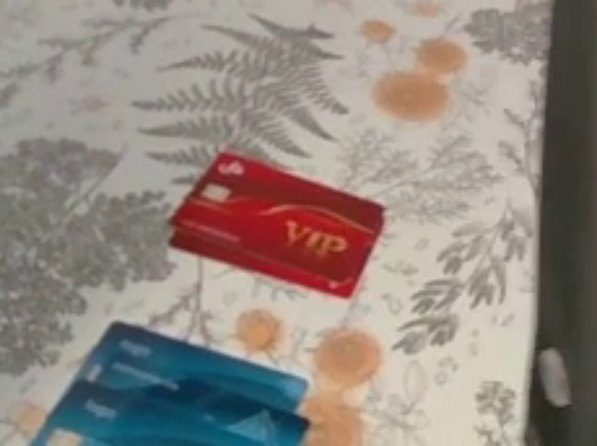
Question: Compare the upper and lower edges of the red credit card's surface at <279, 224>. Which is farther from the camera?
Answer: Upper.

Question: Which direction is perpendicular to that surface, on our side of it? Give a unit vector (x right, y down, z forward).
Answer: x=0.06, y=-0.68, z=-0.74

